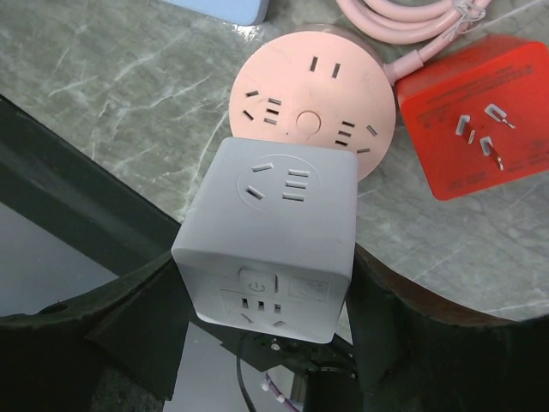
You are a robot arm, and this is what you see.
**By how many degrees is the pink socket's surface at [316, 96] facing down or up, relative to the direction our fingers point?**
17° up

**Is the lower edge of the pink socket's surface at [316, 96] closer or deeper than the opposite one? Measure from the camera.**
Deeper

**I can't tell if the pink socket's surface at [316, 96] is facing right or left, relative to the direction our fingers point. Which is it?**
Left

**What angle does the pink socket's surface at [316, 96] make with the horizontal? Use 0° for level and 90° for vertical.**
0°

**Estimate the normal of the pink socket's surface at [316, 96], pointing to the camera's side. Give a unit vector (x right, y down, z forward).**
x=-0.22, y=0.54, z=-0.81

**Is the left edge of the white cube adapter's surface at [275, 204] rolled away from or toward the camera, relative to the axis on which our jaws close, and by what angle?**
1° toward

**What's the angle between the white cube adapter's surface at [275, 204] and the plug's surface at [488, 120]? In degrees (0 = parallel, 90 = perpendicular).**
70°

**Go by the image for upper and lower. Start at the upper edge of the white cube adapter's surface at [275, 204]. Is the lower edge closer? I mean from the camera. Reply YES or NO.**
YES

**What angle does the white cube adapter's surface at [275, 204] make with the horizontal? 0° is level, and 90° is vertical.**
73°

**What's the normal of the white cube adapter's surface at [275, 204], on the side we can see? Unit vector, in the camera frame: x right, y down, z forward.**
x=-0.01, y=-0.62, z=-0.78

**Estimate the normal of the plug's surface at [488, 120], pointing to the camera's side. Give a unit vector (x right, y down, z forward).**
x=-0.24, y=0.50, z=-0.83

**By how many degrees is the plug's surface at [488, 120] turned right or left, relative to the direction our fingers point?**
13° left

